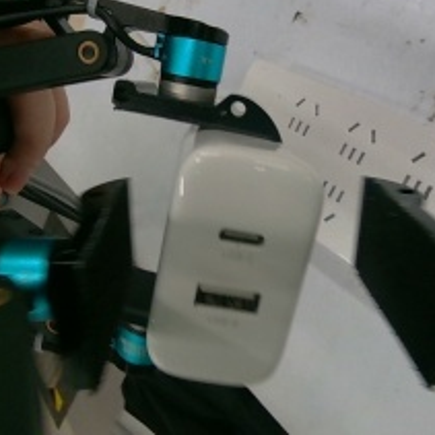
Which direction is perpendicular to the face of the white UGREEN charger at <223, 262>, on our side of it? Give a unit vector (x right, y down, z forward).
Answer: [-0.03, 0.41, -0.91]
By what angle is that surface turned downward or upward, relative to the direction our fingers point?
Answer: 3 deg down
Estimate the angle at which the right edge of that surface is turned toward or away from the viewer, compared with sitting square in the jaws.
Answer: 4 deg toward
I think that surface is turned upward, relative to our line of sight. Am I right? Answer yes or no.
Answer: No
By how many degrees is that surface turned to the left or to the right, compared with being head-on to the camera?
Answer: 1 deg left
